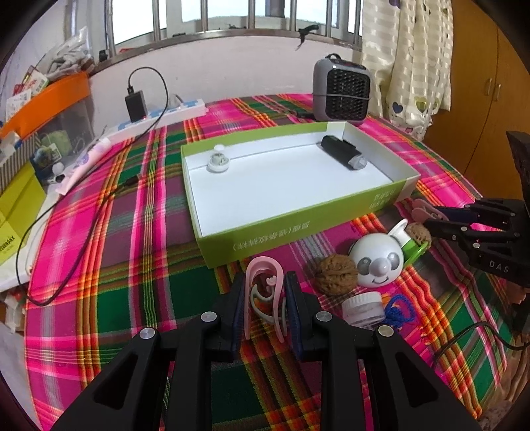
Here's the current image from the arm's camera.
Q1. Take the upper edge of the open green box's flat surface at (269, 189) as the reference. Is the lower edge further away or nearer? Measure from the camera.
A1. nearer

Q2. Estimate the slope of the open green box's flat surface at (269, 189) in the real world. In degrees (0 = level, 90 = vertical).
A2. 1°

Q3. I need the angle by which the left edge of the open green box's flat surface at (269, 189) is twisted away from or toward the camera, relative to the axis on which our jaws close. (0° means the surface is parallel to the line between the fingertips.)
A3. 0°

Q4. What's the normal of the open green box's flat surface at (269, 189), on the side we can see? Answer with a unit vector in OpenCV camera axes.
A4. x=0.01, y=-0.68, z=-0.73

